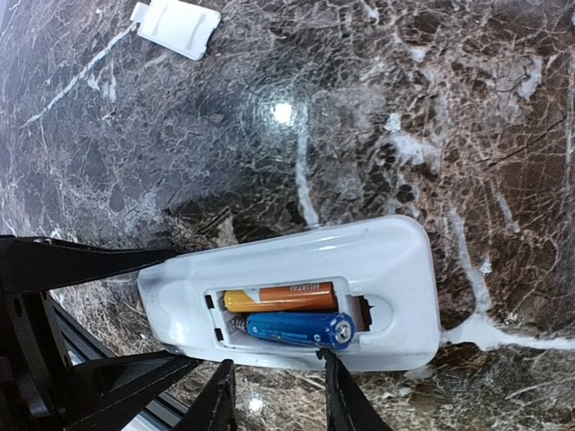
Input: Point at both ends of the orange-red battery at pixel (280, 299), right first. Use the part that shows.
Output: (336, 295) and (224, 301)
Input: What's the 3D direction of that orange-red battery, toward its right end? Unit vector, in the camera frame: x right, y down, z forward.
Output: [0.86, -0.19, -0.47]
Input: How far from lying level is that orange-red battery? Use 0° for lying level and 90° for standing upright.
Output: 0 degrees
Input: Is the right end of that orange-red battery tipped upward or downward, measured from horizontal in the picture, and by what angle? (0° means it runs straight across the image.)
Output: 3 degrees up
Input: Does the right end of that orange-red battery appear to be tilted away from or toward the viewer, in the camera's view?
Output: Toward
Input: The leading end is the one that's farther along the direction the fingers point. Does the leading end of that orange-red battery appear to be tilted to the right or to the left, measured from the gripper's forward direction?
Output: Left
